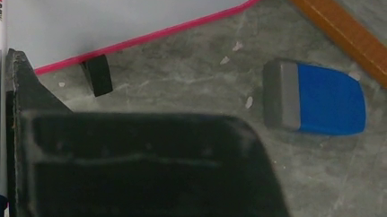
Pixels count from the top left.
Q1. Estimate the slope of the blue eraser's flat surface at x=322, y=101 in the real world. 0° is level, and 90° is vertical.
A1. 5°

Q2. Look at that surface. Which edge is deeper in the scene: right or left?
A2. right

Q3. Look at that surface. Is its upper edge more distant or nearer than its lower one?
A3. more distant

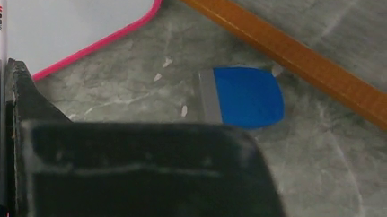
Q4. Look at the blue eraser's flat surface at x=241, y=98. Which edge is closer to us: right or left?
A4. left

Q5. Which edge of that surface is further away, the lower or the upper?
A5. upper

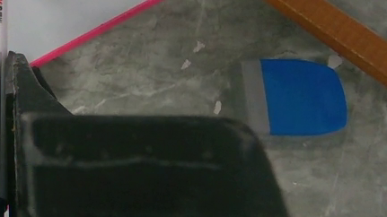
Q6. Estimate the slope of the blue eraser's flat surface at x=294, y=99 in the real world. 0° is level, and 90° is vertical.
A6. 3°

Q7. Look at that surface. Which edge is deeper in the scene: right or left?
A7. right

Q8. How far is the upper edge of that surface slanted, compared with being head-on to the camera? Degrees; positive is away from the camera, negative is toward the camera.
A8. 5

